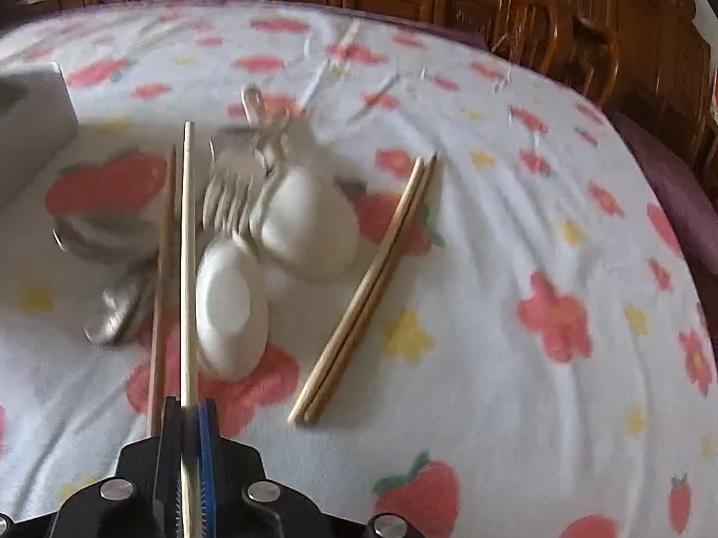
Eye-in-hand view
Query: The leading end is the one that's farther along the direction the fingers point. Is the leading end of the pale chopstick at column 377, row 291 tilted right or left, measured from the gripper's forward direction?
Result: right
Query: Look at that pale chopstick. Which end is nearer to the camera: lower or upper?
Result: lower
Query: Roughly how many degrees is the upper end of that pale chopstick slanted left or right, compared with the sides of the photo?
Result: 25 deg right
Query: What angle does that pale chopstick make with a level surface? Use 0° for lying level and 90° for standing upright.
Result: 0 deg
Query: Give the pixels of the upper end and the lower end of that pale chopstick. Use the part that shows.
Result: column 434, row 155 and column 306, row 422
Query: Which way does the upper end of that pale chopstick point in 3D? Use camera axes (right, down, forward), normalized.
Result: (0.36, -0.64, 0.67)
